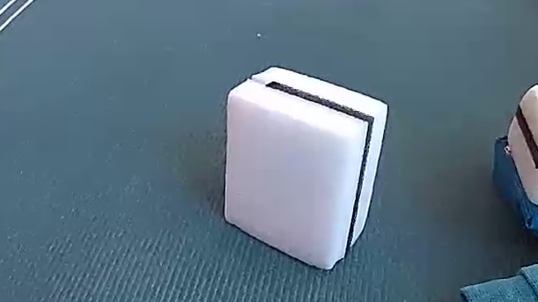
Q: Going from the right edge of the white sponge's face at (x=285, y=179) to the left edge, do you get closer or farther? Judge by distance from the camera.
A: Farther
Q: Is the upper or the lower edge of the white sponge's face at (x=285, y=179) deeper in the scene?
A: The lower edge
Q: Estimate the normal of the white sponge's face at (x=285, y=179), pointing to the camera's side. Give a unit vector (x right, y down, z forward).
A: x=-0.54, y=0.40, z=-0.74
